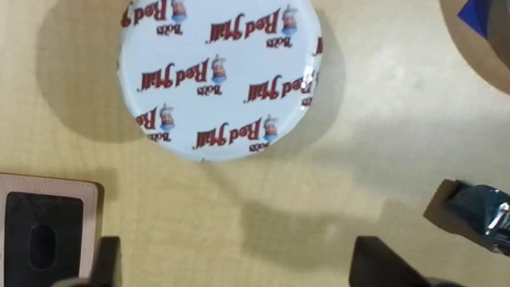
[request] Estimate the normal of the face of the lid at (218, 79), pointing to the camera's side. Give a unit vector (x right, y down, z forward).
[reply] x=0.22, y=0.13, z=-0.97
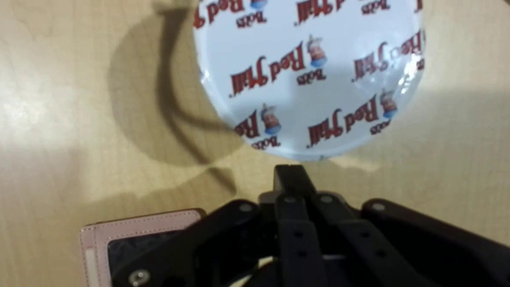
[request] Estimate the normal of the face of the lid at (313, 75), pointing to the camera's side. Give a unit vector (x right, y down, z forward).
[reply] x=0.13, y=0.08, z=-0.99
